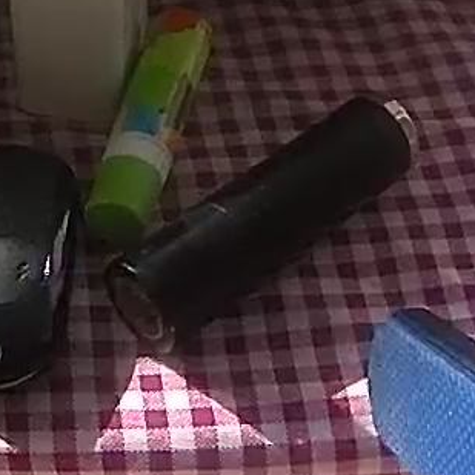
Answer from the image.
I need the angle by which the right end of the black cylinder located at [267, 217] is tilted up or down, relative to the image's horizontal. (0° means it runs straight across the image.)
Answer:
up by 38 deg
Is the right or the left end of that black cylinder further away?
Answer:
the right end
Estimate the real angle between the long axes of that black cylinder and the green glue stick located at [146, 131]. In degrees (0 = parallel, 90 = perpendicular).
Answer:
34 deg
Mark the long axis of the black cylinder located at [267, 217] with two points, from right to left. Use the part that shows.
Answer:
[404, 106] and [126, 324]
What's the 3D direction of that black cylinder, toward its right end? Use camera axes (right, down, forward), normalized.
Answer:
x=0.72, y=-0.55, z=0.42
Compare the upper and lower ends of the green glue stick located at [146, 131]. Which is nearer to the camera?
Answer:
the lower end
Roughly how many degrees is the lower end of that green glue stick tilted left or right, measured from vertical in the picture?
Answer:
left by 19 deg
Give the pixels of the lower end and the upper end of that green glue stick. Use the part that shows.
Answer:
[104, 252] and [187, 9]
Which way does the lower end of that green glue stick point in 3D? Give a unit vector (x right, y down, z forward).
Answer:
x=-0.22, y=0.81, z=-0.54
